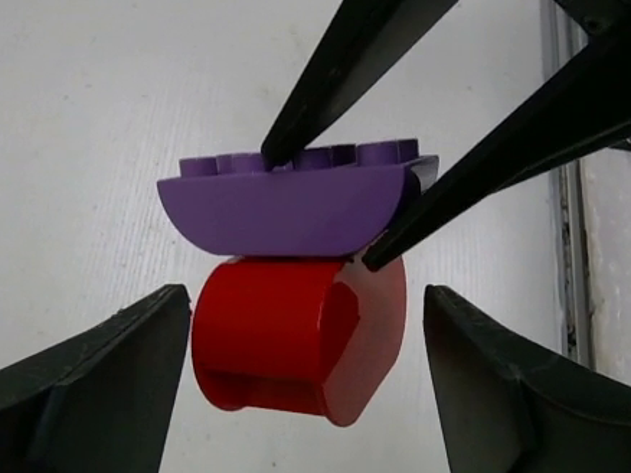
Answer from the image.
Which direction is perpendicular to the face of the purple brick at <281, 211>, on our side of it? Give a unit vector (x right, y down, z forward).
(-0.46, 0.20, -0.86)
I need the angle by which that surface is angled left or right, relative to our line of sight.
left by 31 degrees
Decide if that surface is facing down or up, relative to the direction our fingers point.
up
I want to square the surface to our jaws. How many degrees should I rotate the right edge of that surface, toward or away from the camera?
turn it away from the camera by 27 degrees
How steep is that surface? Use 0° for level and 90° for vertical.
47 degrees
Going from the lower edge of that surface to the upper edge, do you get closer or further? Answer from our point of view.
closer
